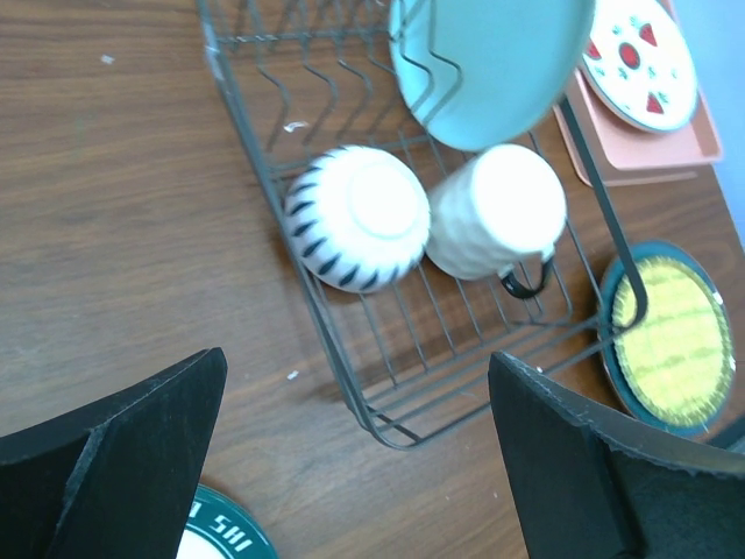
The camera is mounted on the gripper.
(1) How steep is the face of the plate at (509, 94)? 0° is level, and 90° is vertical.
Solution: 75 degrees
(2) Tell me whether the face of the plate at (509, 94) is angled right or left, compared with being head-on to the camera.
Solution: left
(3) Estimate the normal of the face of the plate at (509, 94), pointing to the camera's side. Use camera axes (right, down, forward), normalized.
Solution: x=-0.76, y=0.13, z=-0.63
